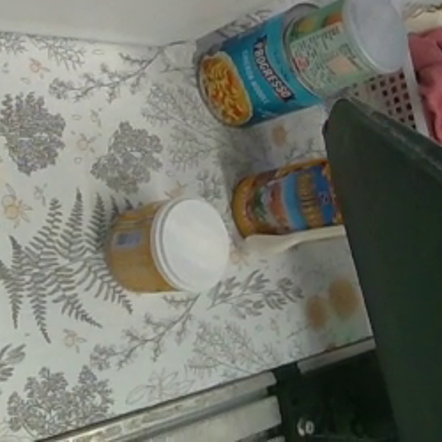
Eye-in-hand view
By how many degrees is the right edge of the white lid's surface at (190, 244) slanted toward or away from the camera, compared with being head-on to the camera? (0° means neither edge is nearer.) away by 39°
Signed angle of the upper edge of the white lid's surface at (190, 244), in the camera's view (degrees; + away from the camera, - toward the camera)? 7
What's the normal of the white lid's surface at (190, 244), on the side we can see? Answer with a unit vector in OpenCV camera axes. (0.65, -0.12, -0.75)
